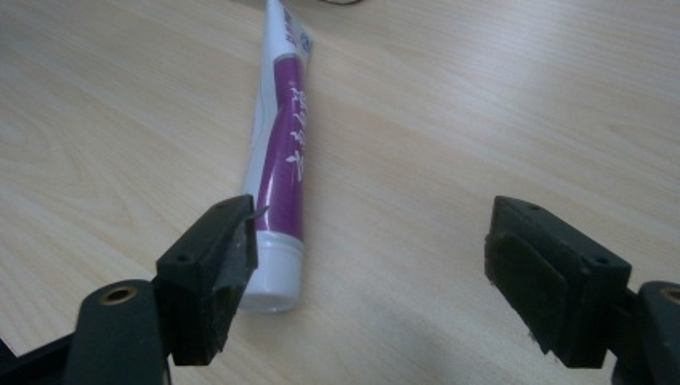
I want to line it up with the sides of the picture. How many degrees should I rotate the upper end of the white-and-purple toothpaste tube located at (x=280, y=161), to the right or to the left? turn it to the left by 1 degree
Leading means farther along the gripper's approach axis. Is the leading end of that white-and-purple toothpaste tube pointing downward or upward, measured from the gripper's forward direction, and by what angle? upward by 41 degrees
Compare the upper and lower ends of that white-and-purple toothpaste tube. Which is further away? the upper end
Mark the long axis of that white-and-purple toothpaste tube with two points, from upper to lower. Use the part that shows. (x=282, y=1) and (x=279, y=310)
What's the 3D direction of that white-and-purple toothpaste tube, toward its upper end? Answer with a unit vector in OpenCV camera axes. [-0.08, -0.85, 0.52]
